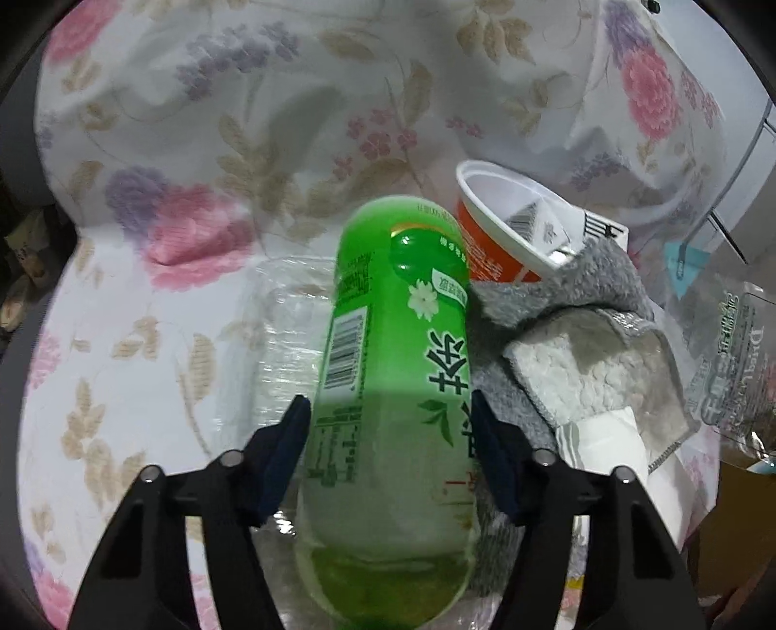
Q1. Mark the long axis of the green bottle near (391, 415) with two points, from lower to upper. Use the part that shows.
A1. (375, 629) and (404, 196)

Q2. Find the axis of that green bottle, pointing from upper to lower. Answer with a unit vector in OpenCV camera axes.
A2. [-0.07, 0.85, -0.53]

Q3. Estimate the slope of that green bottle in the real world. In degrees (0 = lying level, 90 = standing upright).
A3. 5 degrees

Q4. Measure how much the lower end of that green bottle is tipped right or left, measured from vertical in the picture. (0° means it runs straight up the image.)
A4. left by 4 degrees

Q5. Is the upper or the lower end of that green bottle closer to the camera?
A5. lower

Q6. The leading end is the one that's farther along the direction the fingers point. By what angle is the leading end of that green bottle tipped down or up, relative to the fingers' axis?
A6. up by 45 degrees

